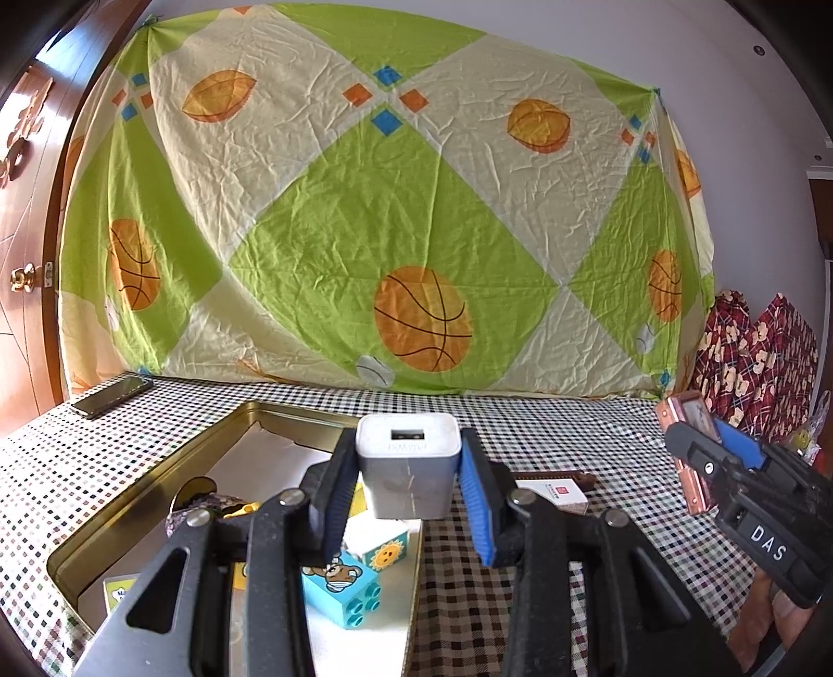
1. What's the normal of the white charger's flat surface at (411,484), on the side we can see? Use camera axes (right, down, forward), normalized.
[0.04, 0.51, -0.86]
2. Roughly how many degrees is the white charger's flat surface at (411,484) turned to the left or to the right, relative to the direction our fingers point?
0 degrees
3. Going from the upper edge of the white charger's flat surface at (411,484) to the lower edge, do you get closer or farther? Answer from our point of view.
Farther
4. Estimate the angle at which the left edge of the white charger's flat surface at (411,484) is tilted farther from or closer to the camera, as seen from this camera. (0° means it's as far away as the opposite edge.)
Closer by 2 degrees
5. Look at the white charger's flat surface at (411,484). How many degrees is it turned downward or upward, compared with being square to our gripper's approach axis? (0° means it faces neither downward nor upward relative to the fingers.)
Down by 19 degrees
